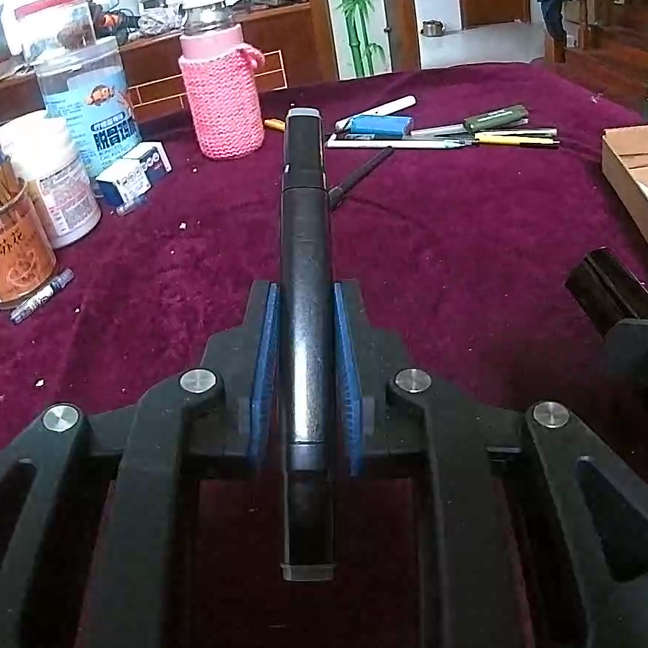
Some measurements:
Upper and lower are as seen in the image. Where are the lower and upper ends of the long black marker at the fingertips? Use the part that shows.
(312, 581) and (301, 107)
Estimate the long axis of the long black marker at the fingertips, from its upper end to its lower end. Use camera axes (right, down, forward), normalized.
[0.04, 0.93, -0.37]
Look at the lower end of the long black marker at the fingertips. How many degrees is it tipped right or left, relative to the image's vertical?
right by 1°
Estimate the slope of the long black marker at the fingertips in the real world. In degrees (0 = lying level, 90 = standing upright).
23°
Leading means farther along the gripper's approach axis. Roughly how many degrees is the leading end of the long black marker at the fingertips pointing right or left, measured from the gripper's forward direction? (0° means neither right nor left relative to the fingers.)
left by 1°
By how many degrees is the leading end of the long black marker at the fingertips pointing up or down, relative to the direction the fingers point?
up by 34°
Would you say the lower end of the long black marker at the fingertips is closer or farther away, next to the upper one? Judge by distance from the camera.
closer
